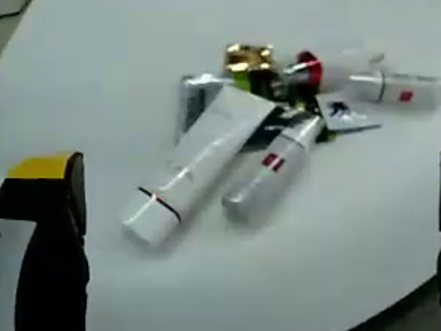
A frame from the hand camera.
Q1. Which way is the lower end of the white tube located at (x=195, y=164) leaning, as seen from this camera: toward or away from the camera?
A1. toward the camera

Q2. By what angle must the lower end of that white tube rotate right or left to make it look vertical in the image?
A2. turn it 39° right

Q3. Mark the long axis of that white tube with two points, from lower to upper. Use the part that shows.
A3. (x=135, y=236) and (x=254, y=88)

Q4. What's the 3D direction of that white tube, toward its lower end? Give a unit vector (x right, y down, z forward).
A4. x=-0.50, y=0.71, z=-0.50

